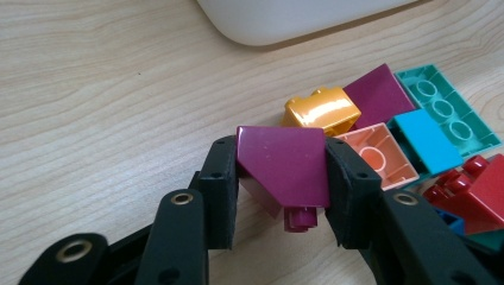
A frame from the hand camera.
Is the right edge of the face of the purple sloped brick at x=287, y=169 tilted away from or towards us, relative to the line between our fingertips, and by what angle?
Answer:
Towards by 2 deg.
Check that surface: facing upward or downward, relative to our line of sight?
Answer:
Up.
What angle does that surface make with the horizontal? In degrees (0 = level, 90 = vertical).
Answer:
11 deg.
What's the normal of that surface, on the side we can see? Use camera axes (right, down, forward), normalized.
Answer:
[-0.03, -0.32, -0.95]
